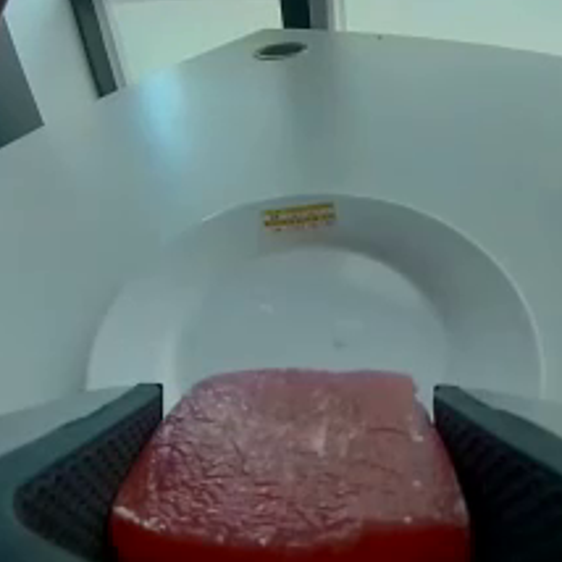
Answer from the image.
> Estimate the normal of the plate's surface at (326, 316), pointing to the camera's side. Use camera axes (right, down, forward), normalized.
x=-0.12, y=-0.65, z=-0.75
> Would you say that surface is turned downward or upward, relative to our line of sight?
Up.
